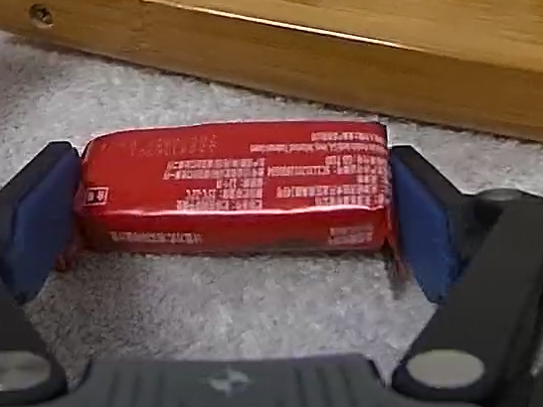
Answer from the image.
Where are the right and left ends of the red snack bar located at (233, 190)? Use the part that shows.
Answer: (390, 183) and (75, 190)
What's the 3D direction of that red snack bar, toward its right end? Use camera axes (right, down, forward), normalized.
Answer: [1.00, -0.03, -0.09]
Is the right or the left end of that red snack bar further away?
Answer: the left end
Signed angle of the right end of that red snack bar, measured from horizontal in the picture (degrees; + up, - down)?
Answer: 1
